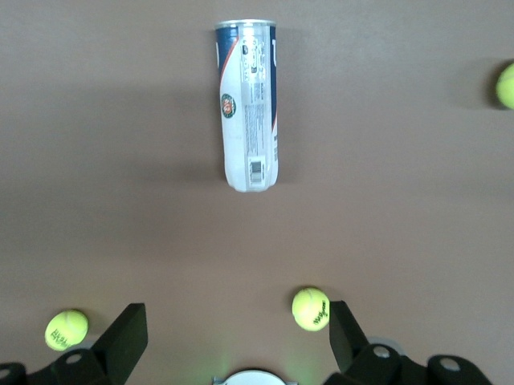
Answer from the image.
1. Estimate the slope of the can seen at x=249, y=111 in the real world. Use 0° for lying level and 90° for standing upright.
2 degrees
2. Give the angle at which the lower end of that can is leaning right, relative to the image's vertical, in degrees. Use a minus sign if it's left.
4
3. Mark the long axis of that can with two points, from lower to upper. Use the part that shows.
x=255, y=192 and x=242, y=19
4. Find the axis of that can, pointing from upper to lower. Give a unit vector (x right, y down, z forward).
x=0.07, y=0.93, z=0.36
